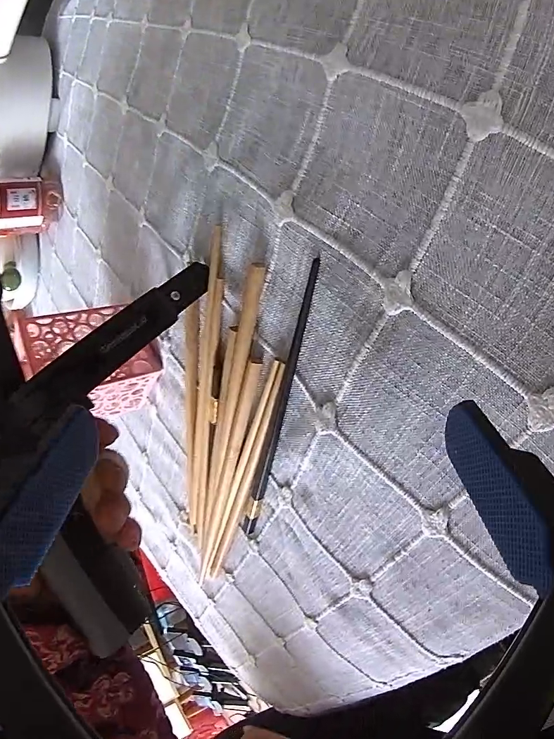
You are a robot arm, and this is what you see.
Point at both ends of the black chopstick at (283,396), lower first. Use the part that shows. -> (246,535) and (317,255)
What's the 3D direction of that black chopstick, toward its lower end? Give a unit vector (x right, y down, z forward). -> x=-0.19, y=0.82, z=0.54
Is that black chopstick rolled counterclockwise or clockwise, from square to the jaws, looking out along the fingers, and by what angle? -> 10° clockwise.
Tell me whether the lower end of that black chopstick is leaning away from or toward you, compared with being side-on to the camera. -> Away from me.
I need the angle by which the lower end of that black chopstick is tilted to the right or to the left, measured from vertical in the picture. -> 14° to the left.
